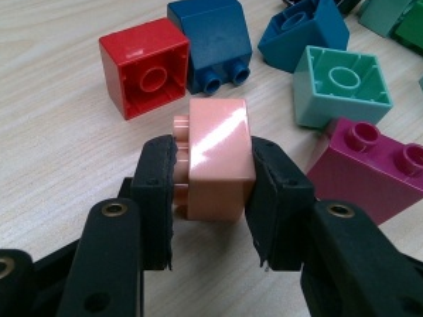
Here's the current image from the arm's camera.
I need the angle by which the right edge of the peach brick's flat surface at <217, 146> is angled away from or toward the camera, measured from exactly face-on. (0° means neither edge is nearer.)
Away from the camera by 7 degrees
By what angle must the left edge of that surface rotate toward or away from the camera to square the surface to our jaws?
0 degrees
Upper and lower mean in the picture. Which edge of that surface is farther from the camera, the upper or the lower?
The upper edge
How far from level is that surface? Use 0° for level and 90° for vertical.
4 degrees
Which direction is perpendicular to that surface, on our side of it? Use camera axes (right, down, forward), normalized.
(0.08, -0.59, -0.81)
